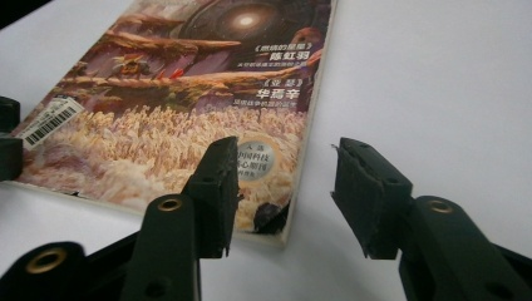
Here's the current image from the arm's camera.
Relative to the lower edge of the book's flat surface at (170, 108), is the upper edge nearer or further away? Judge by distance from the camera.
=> Further away.
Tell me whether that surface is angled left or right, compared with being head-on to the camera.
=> Left.
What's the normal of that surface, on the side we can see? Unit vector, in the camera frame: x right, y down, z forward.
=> (-0.14, -0.53, -0.83)
